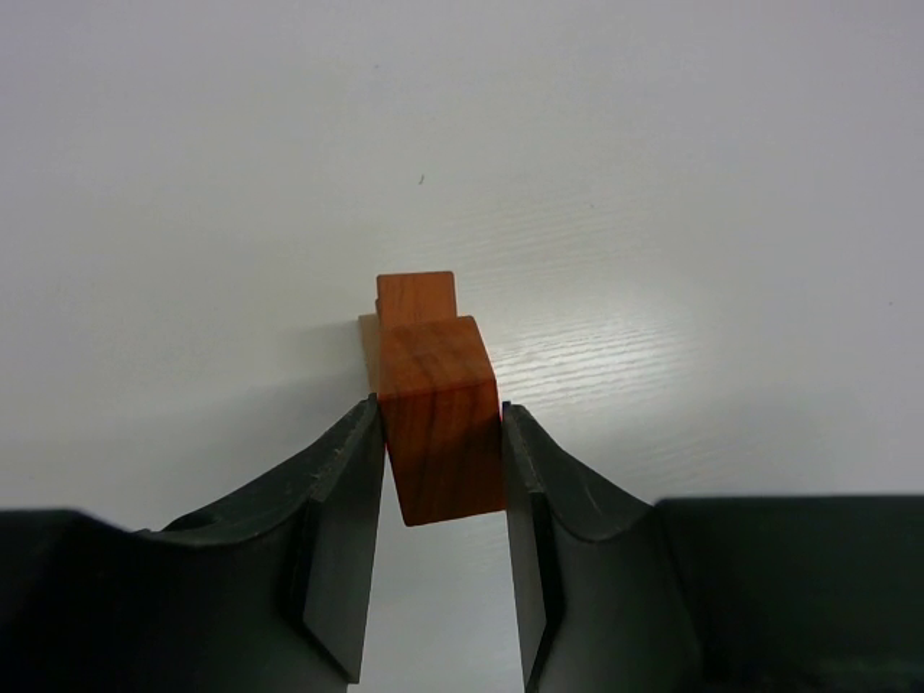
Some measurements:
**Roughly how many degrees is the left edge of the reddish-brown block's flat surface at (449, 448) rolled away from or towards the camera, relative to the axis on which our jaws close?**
6° towards the camera

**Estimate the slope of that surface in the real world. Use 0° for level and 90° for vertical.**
31°

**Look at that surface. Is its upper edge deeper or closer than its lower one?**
Closer

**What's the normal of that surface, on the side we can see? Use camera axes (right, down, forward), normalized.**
(0.11, 0.42, -0.90)

